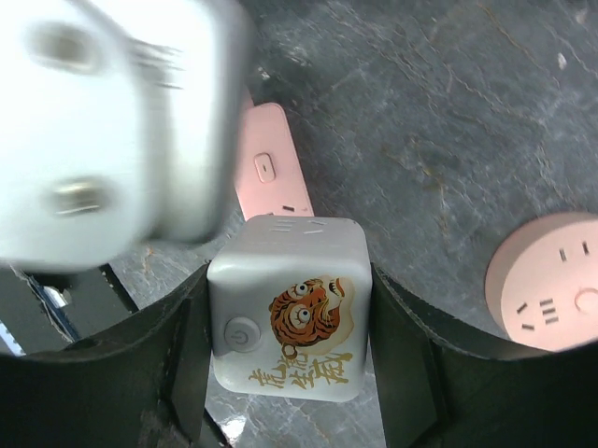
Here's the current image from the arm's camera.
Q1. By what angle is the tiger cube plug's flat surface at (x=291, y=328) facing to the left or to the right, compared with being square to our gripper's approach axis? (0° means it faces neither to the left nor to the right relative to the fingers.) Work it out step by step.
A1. Normal (right, down, forward): (-0.09, 0.22, -0.97)
Fingers: (-0.01, -0.76, 0.65)
Result: 7 deg left.

